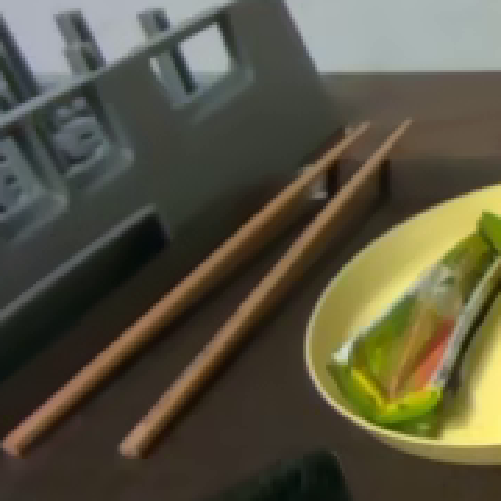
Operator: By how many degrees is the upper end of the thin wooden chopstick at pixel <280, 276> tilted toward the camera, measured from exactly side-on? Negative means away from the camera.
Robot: -41
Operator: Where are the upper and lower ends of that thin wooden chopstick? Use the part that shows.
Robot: <411, 121> and <128, 457>
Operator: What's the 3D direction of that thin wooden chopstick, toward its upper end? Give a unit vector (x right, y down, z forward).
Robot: (0.48, -0.60, 0.64)
